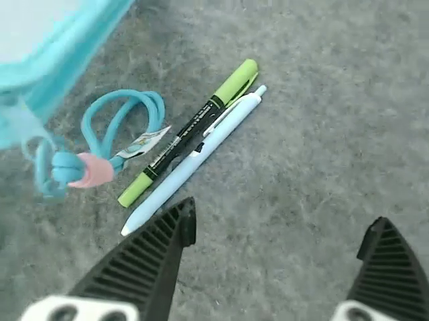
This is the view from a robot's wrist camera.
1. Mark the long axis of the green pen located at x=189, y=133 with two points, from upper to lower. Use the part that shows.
x=257, y=63 and x=120, y=203
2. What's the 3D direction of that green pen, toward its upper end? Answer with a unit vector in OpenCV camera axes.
[0.68, -0.72, 0.13]
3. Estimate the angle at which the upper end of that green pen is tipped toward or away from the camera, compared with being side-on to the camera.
Away by 9 deg
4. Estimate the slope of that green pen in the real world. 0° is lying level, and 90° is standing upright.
2 deg
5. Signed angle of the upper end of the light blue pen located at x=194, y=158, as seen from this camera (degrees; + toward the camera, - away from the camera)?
-5
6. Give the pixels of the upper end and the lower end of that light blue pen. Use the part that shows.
x=263, y=85 and x=122, y=235
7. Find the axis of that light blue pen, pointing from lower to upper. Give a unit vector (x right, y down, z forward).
[0.67, -0.73, 0.12]
